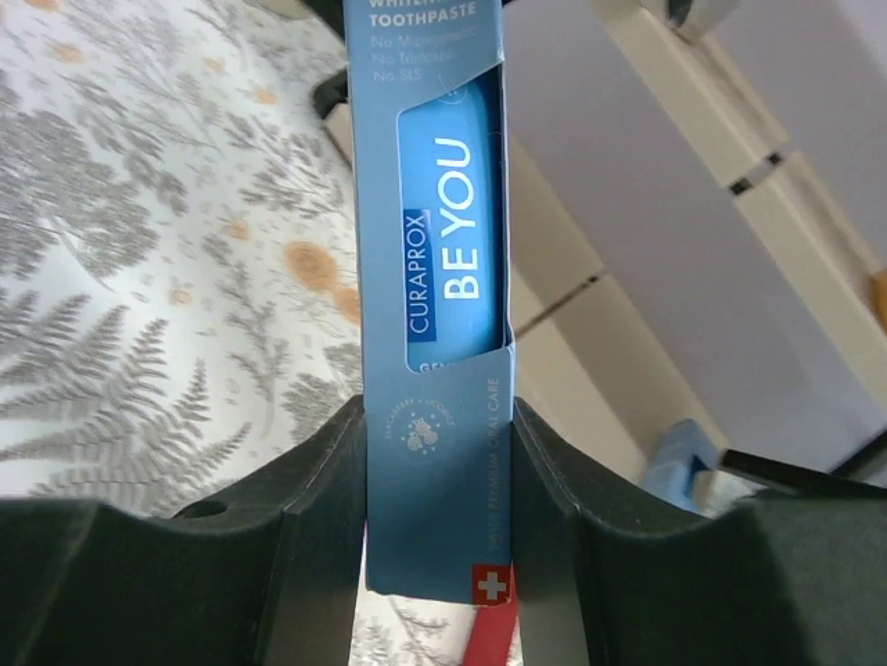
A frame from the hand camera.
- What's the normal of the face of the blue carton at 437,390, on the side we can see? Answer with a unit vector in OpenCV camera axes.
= (-0.06, 0.01, -1.00)
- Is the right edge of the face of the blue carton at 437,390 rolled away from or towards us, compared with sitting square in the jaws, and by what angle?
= Towards us by 3°.
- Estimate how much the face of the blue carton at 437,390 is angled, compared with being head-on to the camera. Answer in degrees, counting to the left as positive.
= 4
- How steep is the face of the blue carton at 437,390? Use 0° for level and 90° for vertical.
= 52°.
